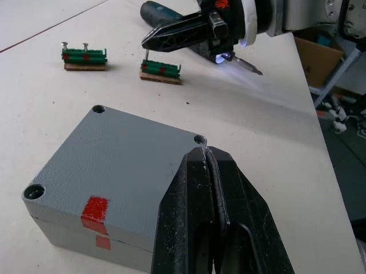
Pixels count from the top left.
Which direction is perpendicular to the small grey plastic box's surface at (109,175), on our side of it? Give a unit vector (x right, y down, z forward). (0.20, -0.69, -0.70)
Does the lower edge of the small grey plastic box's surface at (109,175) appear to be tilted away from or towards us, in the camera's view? towards
